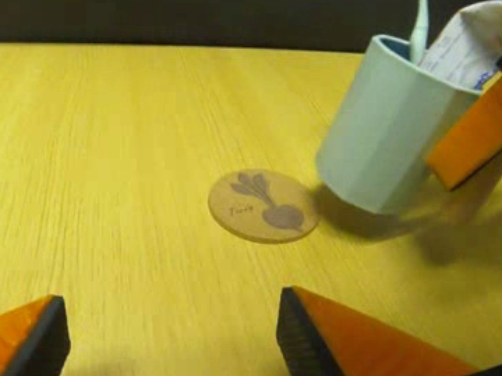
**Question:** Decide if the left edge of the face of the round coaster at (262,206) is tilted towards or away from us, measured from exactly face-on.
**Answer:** Towards.

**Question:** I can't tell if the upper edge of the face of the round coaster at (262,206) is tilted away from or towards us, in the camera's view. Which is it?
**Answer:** Away.

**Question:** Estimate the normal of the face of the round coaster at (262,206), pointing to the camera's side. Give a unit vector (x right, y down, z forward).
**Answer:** [0.19, -0.73, -0.65]

